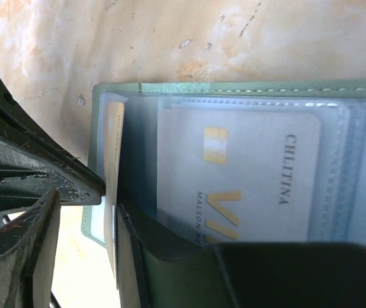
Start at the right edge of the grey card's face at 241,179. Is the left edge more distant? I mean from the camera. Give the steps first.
Normal (right, down, forward): (-0.51, 0.04, -0.86)
Result: Yes

